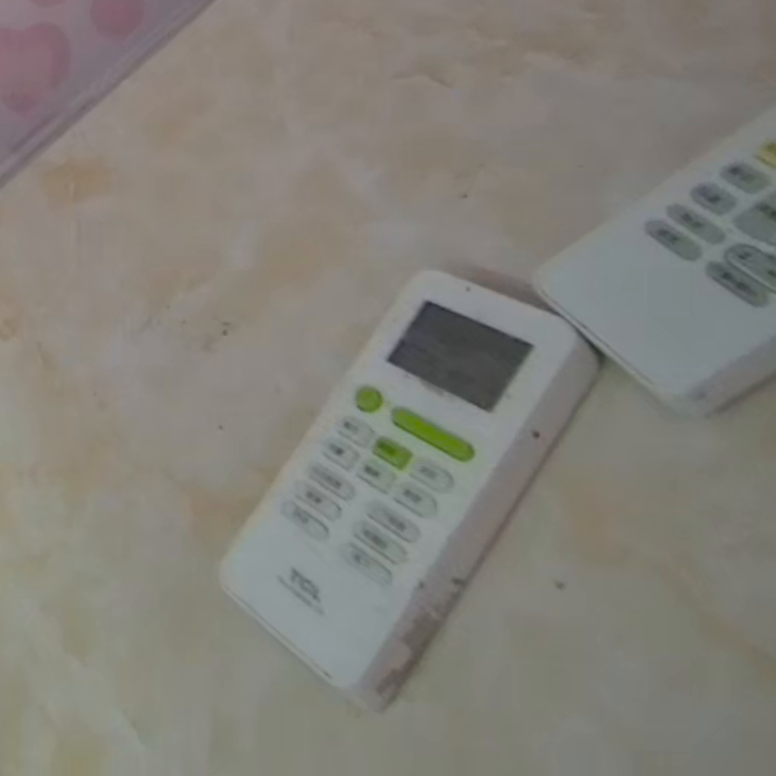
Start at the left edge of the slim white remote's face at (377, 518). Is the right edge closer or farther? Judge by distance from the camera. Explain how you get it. Normal (right, down, forward): x=-0.42, y=-0.48, z=-0.77
Result: Closer.
